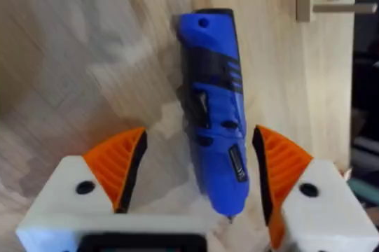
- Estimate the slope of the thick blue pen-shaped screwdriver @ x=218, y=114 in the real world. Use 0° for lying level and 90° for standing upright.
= 5°.
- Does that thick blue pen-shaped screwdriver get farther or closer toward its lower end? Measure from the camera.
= Farther.
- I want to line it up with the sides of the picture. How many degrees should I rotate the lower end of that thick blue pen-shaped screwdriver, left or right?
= Turn it left by 6°.
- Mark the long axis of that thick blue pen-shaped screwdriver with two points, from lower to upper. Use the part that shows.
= x=229, y=218 and x=206, y=8
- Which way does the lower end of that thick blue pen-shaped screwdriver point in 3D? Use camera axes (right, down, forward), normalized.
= (0.15, 0.88, 0.45)
